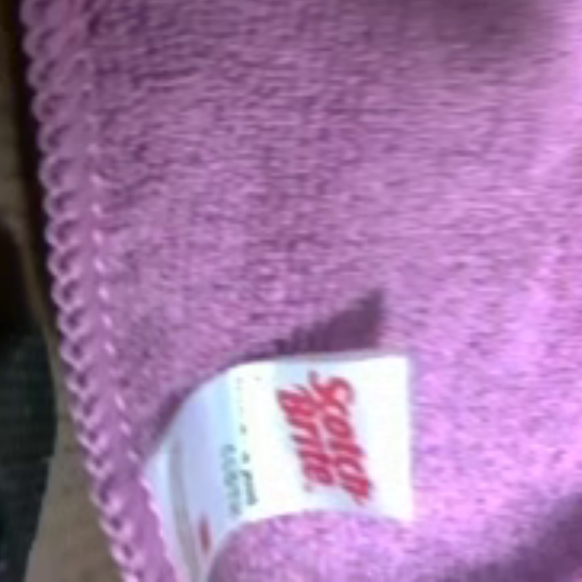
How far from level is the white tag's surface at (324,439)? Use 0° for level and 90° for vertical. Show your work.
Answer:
Normal (right, down, forward): (0.47, 0.38, -0.80)
Up: (0.55, 0.49, -0.68)
Result: 10°
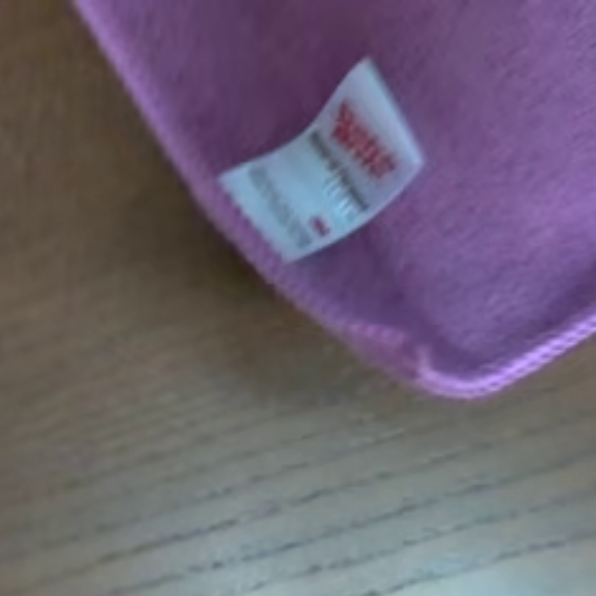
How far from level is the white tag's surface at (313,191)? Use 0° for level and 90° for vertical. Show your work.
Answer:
Normal (right, down, forward): (0.02, -0.12, -0.99)
Up: (-0.08, 0.05, -1.00)
Result: 11°
